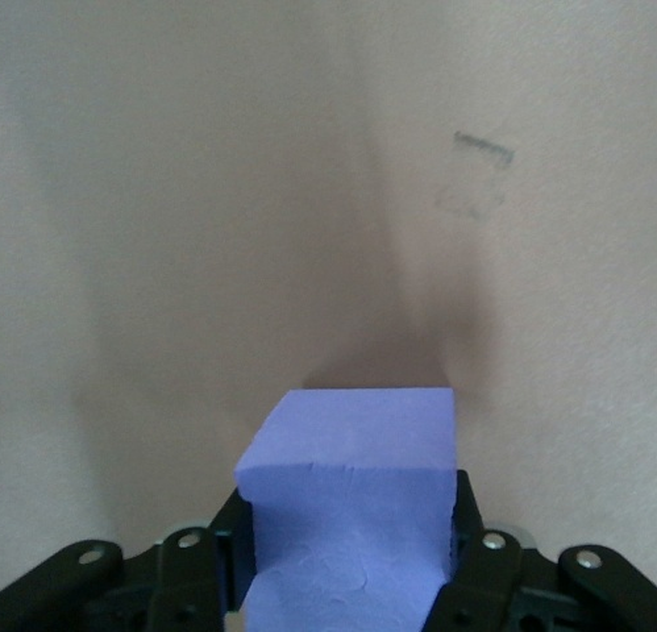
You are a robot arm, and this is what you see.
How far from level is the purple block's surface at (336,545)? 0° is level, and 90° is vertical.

3 deg.

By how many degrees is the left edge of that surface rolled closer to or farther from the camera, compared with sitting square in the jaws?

7 deg farther.

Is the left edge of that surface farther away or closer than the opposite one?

Farther away.

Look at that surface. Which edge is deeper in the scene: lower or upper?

Lower.

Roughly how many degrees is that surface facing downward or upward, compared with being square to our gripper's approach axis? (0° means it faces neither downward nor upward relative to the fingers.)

3 deg down.

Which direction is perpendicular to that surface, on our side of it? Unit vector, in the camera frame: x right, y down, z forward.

x=-0.24, y=0.14, z=-0.96

